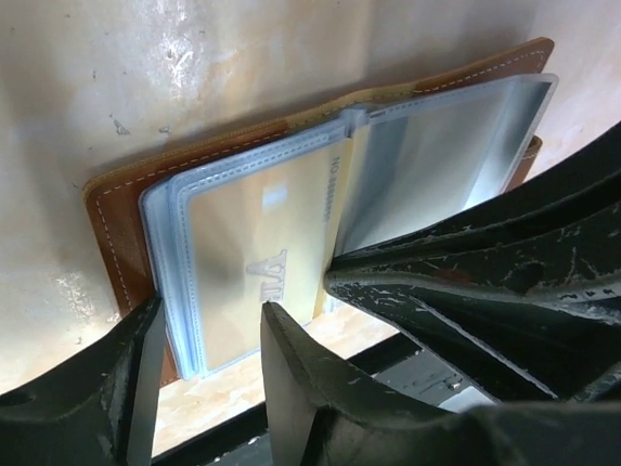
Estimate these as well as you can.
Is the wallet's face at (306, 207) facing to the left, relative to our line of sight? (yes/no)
No
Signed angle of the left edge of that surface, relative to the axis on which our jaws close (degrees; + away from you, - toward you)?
-25
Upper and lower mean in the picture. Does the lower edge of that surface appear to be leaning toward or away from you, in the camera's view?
Away from me
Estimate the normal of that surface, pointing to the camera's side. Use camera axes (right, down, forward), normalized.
x=0.56, y=0.58, z=-0.59
